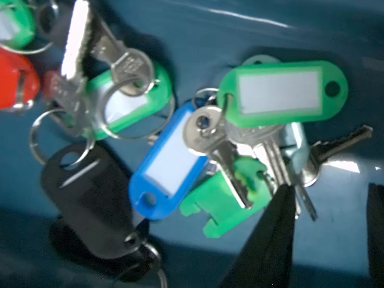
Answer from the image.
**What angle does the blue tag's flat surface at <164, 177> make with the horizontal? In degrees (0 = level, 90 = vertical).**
6 deg.

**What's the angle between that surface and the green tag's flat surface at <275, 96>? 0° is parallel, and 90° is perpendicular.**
4 deg.

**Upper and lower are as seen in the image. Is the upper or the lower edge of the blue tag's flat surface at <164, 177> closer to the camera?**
Upper.

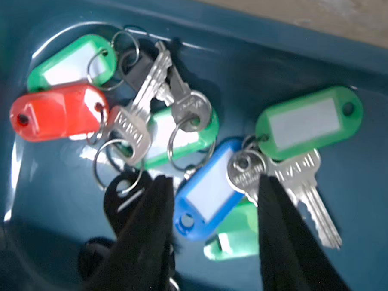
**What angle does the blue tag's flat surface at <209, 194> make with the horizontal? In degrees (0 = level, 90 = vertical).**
6 deg.

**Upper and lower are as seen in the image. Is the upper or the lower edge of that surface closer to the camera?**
Upper.

